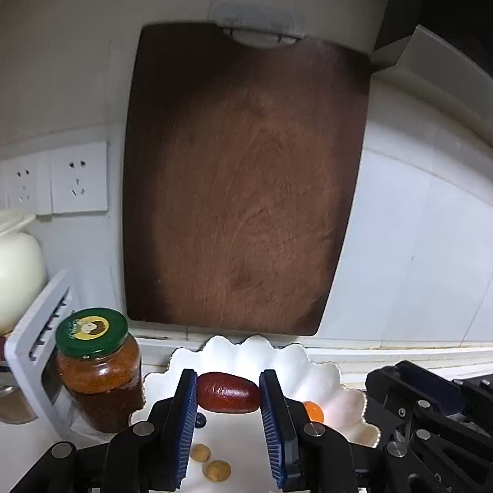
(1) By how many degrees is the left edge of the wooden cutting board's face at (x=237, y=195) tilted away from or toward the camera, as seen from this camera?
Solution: 2 degrees toward
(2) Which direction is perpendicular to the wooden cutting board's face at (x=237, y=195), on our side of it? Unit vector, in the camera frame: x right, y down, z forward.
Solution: x=0.07, y=0.31, z=-0.95
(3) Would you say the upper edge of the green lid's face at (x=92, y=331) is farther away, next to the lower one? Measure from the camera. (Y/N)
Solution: Y
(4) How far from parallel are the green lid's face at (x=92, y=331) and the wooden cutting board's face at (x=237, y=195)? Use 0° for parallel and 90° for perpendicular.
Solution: 88 degrees
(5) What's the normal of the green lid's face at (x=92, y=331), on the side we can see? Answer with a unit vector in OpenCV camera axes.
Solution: x=0.14, y=-0.93, z=-0.34
